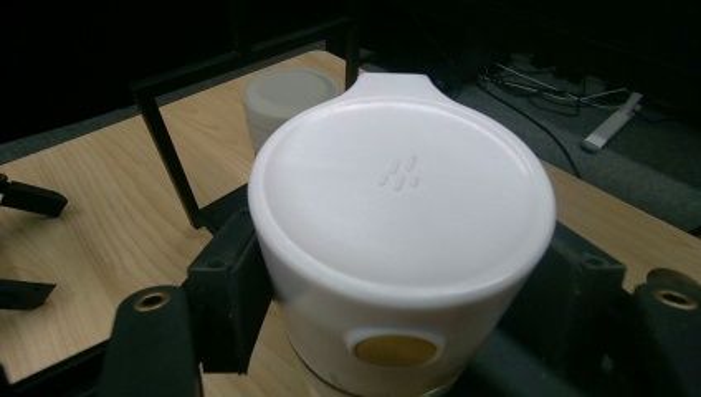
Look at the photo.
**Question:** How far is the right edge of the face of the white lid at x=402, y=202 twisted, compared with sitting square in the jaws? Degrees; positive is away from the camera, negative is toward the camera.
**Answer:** -1

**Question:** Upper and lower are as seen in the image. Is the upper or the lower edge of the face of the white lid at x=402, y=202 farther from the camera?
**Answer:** upper

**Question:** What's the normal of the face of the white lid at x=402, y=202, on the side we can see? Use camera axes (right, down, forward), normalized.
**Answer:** [-0.01, -0.62, -0.78]

